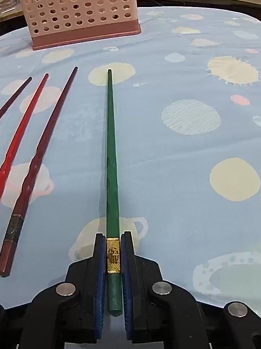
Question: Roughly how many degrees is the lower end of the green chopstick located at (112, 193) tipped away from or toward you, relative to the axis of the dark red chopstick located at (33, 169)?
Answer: 4° toward

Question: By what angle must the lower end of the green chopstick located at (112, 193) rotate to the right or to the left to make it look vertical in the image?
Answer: turn it 1° left

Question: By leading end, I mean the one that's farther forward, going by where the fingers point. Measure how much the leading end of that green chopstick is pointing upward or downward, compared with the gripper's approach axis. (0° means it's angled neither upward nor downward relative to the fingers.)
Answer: 34° up

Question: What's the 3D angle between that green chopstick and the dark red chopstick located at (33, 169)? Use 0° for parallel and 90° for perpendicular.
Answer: 7°

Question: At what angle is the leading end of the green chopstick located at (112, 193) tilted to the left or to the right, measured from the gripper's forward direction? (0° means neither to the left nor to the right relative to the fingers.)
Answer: 2° left

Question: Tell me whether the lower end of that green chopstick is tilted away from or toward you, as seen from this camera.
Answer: toward

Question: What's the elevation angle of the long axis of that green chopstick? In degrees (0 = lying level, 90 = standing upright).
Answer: 3°

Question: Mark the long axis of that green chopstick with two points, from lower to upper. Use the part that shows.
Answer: (115, 316) and (109, 69)

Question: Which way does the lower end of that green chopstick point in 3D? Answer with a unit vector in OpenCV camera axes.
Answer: x=0.07, y=0.73, z=-0.68

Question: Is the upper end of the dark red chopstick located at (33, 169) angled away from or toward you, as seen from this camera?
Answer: away

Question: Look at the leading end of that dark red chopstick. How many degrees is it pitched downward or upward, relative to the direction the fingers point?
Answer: 37° up

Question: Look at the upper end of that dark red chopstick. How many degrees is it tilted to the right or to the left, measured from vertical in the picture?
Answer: 20° right

